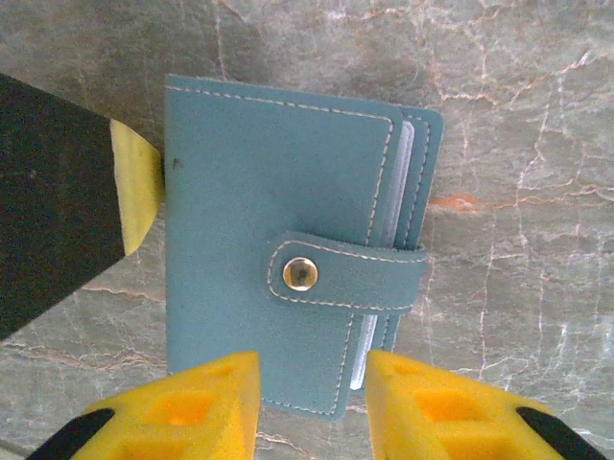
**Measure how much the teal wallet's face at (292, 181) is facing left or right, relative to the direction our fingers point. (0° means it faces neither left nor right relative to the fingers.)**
Left by 8°

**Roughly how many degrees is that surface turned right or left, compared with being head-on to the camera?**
Left by 11°

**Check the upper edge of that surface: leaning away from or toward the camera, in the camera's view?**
Toward the camera

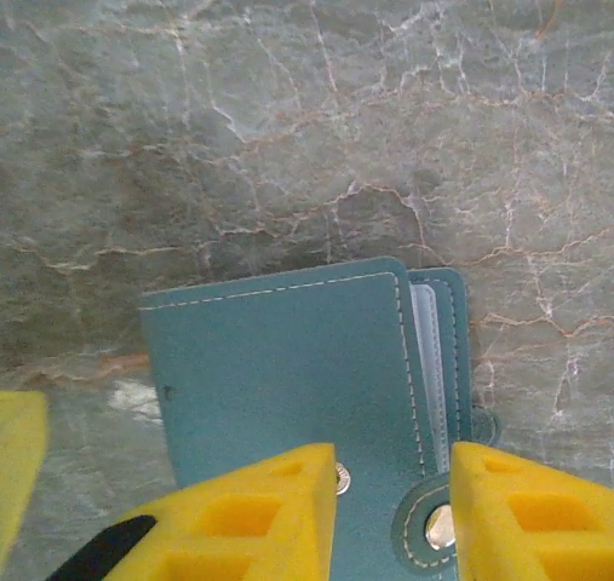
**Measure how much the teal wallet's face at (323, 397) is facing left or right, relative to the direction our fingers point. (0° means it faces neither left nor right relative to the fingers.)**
Left by 2°

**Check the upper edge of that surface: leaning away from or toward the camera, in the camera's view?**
Toward the camera

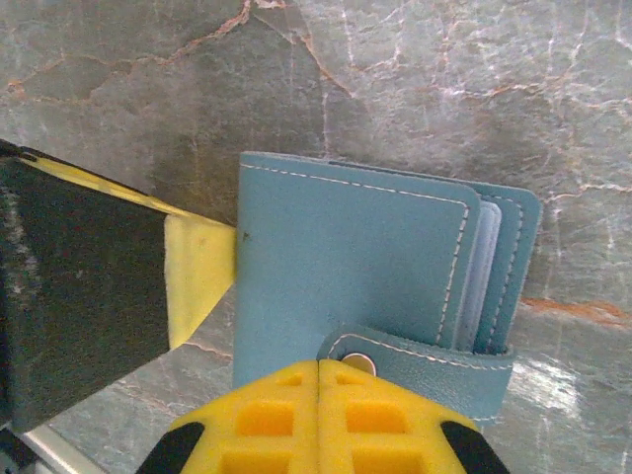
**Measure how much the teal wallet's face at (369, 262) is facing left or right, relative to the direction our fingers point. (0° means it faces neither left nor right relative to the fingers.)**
Left by 26°

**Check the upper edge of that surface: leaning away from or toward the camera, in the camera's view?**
Toward the camera

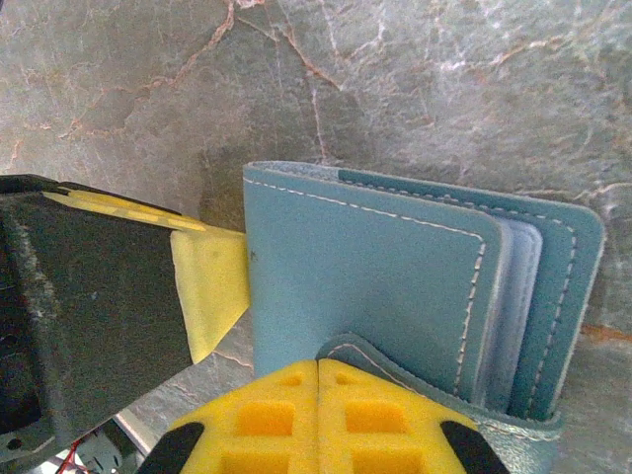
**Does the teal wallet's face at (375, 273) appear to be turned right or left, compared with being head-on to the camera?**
Left

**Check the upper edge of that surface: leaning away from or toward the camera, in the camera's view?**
Toward the camera

